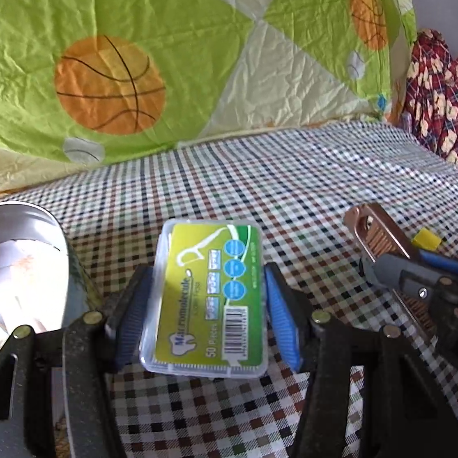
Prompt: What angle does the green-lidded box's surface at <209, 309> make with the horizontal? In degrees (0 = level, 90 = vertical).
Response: 14 degrees.

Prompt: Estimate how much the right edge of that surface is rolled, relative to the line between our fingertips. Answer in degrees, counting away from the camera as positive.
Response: -1

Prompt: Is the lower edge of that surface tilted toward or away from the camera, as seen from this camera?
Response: Toward.

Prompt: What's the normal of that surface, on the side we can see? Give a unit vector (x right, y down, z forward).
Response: [0.06, -0.58, -0.81]

